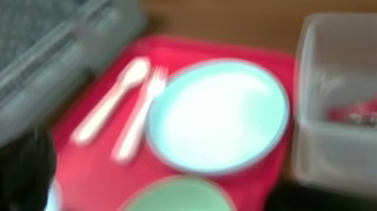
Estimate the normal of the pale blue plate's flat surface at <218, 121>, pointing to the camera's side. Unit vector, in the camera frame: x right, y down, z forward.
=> [-0.21, -0.66, -0.72]
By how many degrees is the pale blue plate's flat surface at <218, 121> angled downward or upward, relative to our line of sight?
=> up by 39 degrees
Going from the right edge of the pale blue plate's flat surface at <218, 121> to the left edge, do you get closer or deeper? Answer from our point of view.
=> deeper
